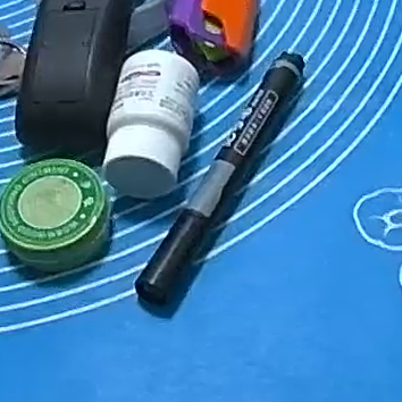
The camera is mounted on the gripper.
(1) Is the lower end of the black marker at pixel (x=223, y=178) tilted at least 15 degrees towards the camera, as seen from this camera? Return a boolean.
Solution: true
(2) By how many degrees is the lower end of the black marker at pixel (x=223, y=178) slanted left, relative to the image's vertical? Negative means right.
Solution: 32
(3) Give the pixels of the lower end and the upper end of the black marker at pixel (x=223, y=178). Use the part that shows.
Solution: (x=145, y=302) and (x=300, y=54)
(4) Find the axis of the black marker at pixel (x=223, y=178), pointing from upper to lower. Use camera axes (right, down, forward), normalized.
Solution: x=-0.47, y=0.75, z=-0.46
